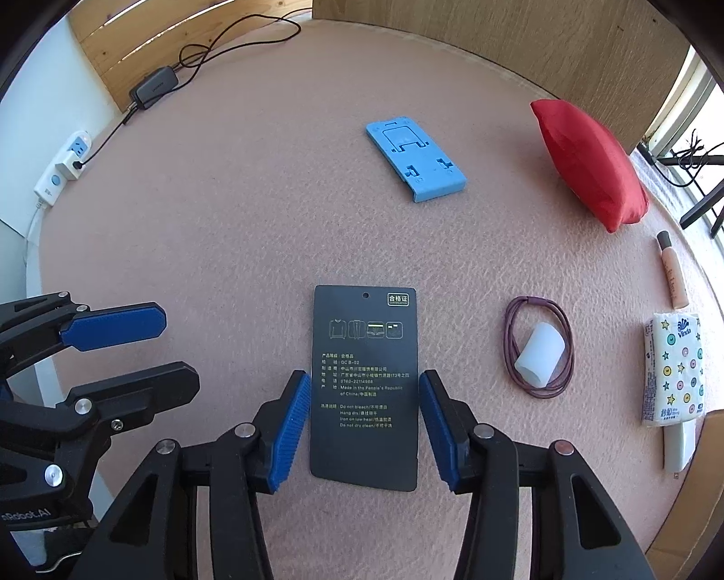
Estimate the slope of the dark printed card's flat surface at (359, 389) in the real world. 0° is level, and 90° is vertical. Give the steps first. Normal (right, down, forward): (-0.03, -0.33, -0.94)
Up: (-0.03, -0.34, -0.94)
Result: 1°
